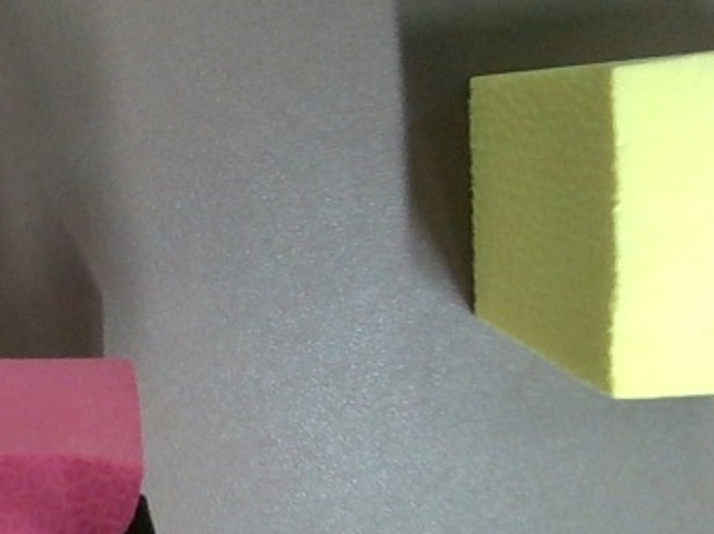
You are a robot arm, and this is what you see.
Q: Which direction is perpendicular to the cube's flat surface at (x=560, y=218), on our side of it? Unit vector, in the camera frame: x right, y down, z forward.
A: (-0.96, 0.08, -0.25)
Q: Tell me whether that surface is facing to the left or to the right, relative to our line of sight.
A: Left.
